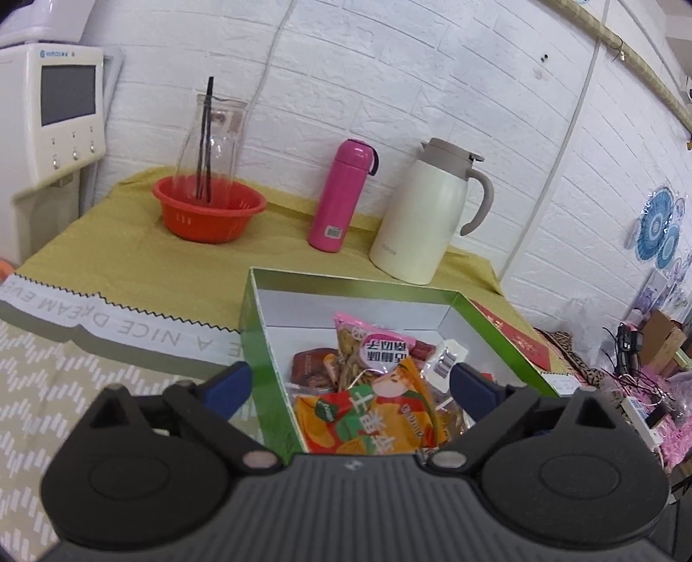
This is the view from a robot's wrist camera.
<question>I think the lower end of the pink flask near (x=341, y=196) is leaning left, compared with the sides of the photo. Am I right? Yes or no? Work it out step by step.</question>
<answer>Ends: lower (x=321, y=250); upper (x=362, y=141)
Result: Yes</answer>
